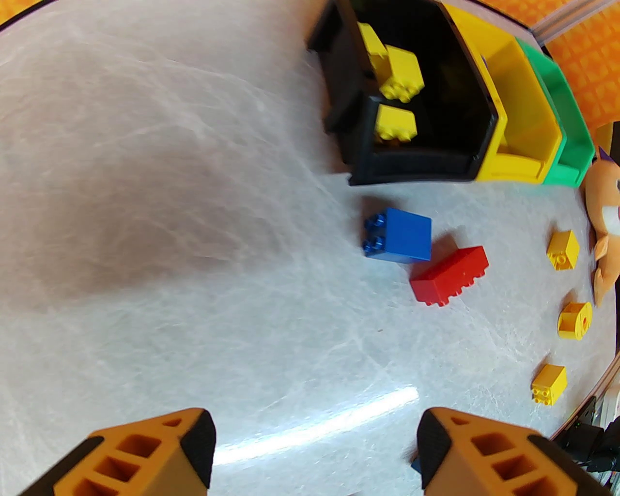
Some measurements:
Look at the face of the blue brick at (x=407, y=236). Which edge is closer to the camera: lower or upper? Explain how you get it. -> Normal (right, down, forward): [0.25, -0.12, -0.96]
Result: lower
